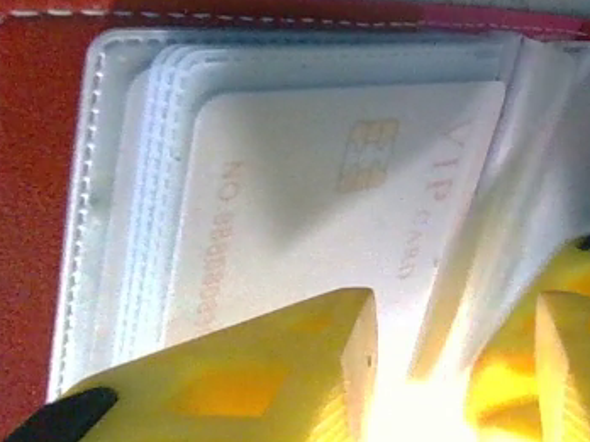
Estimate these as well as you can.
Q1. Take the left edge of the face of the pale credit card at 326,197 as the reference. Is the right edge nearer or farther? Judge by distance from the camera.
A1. Farther

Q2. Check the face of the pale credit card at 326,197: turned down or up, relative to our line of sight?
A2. Down

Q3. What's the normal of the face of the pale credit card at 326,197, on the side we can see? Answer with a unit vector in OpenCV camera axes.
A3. x=0.52, y=0.54, z=-0.66

